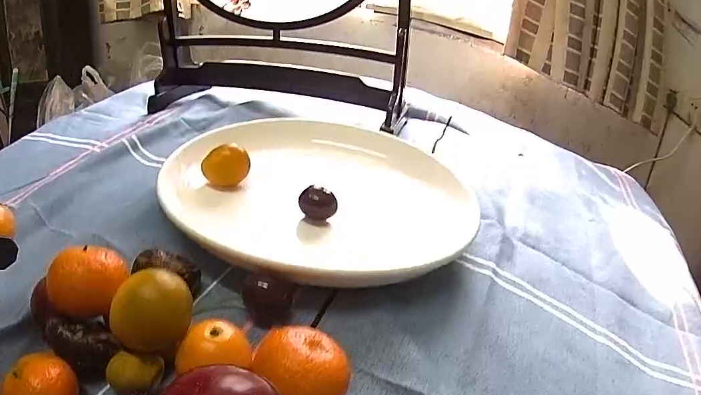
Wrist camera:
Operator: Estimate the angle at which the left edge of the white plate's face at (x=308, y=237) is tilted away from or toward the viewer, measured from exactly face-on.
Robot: Toward by 7 degrees
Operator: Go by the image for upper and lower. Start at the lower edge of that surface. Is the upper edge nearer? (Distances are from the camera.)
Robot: No
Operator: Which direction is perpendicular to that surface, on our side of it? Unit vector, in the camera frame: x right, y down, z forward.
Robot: (0.13, -0.87, -0.47)
